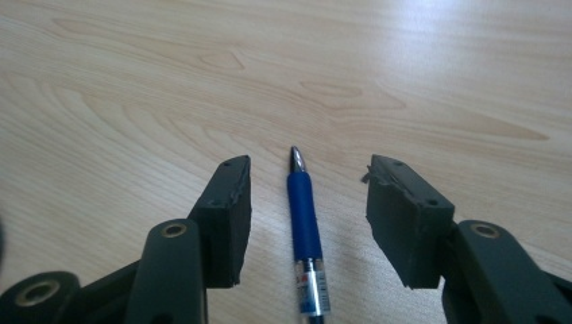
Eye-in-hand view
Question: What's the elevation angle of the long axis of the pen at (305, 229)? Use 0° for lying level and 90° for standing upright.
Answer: 2 degrees

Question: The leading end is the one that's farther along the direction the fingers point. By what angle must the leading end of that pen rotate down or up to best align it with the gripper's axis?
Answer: Turn it 41 degrees down

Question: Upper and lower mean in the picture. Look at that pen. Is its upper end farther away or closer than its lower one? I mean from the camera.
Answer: Farther away

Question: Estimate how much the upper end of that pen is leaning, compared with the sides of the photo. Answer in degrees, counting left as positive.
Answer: 7

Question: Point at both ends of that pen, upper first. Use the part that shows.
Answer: (294, 146) and (317, 323)

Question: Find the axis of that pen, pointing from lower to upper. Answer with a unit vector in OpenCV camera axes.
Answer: [-0.09, -0.84, 0.53]

